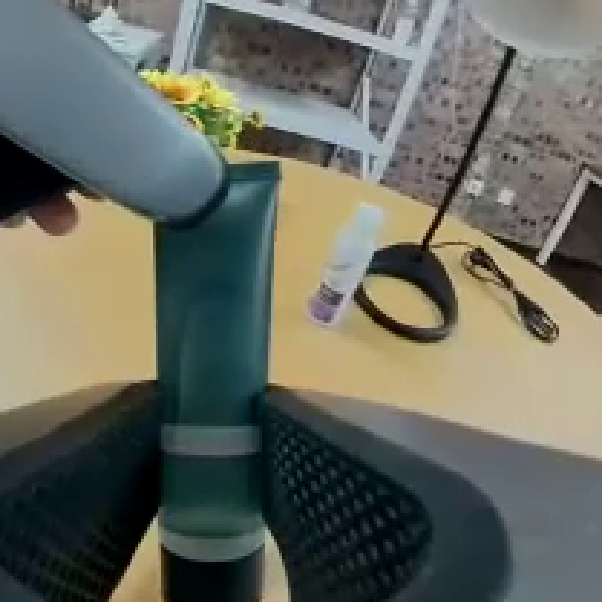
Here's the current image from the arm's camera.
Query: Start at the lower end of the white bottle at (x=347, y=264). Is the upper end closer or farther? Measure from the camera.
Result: Closer
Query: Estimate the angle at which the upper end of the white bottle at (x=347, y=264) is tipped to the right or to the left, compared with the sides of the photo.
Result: 24 degrees to the right
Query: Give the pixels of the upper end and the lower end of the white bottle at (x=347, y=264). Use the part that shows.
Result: (x=373, y=203) and (x=319, y=324)
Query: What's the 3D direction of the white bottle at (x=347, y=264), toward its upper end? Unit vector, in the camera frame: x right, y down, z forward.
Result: x=0.35, y=-0.79, z=-0.49
